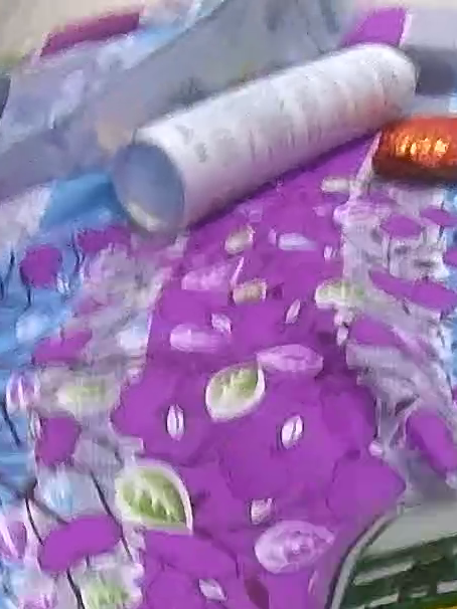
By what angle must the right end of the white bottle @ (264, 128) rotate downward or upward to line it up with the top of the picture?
Turn it 25° down
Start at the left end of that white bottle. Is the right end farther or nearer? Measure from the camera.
Farther
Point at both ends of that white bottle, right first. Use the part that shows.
(415, 68) and (121, 204)
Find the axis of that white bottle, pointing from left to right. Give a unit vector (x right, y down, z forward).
[0.67, -0.48, 0.56]
